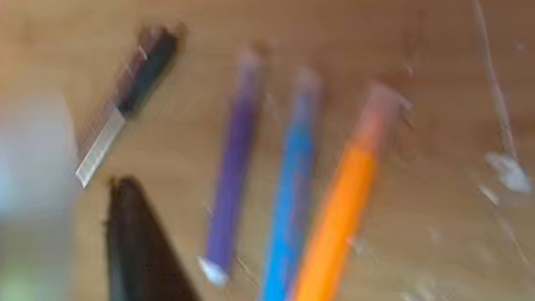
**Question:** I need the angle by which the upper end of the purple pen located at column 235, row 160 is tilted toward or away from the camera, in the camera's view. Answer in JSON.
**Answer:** {"direction": "away", "degrees": 9}

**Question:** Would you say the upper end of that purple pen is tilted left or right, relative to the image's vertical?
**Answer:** right

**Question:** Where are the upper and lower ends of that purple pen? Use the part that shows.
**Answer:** column 255, row 49 and column 212, row 283

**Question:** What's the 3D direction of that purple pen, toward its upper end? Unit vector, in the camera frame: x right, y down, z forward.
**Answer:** [0.24, -0.95, 0.18]

